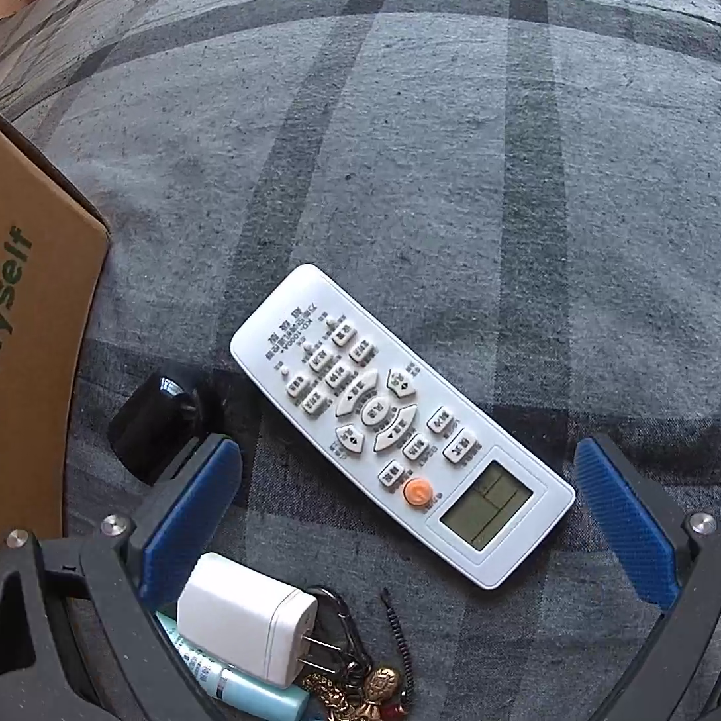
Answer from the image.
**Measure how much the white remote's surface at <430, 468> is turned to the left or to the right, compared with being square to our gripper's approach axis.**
2 degrees to the left.

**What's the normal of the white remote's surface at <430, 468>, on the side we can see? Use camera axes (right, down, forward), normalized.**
x=-0.15, y=-0.16, z=-0.97

